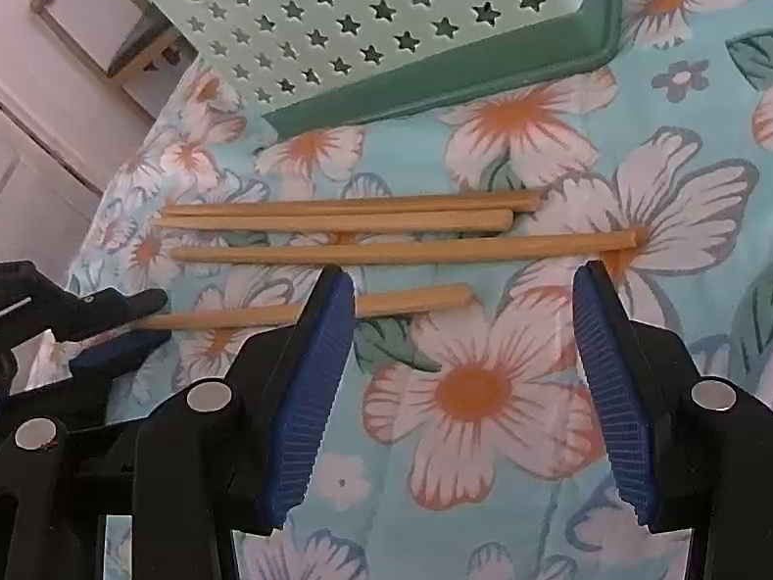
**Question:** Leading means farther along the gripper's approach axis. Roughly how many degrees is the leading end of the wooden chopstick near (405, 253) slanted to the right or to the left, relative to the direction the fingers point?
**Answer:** 60 deg to the left

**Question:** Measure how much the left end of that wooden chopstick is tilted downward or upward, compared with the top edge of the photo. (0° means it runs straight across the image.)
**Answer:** 2 deg downward

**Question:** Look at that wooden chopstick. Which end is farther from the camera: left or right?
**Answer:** the left end

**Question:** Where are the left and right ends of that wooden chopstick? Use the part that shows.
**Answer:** (170, 254) and (639, 240)

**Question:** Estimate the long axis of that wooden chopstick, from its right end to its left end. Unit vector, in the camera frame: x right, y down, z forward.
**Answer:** (-0.75, -0.01, 0.66)

